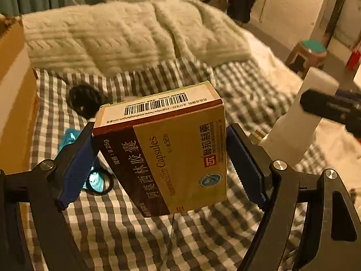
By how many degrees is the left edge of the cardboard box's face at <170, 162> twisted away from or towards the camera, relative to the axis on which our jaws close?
0 degrees
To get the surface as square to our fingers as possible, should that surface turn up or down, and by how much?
turn it 3 degrees up
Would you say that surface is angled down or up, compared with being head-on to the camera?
down
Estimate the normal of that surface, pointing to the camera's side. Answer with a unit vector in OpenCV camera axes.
(0.09, 0.60, -0.80)
